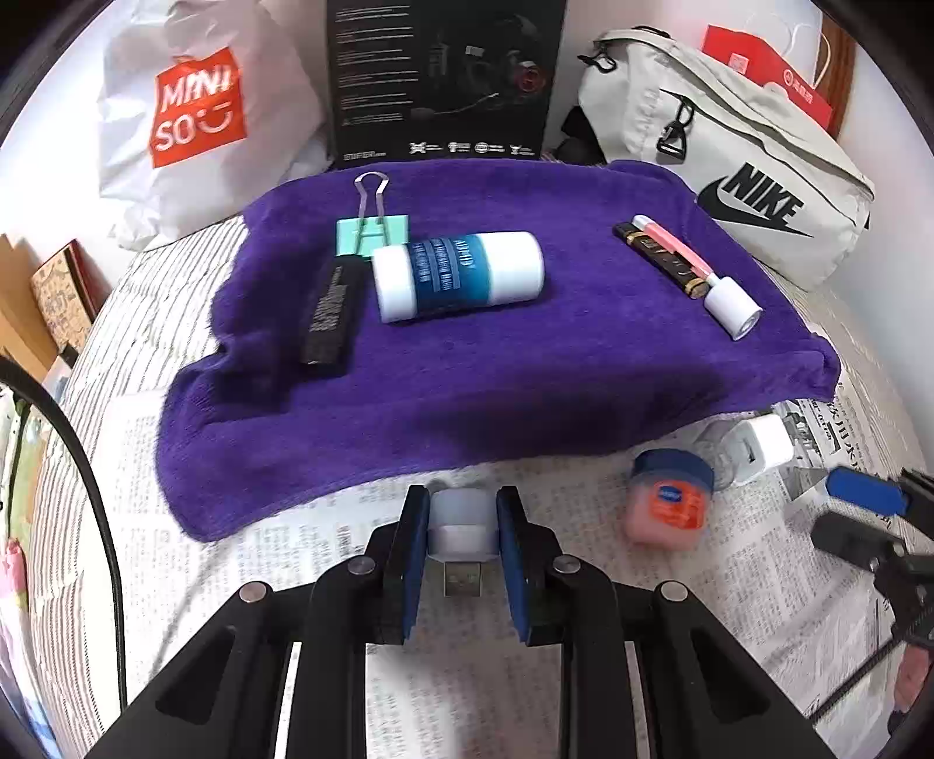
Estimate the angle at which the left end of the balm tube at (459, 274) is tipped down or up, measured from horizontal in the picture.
9° down.
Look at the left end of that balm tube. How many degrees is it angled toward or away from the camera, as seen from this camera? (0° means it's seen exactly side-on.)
15° toward.
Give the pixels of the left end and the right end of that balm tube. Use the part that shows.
(375, 290) and (543, 263)
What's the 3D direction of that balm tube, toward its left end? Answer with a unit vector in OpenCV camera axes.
x=-0.95, y=0.22, z=-0.21
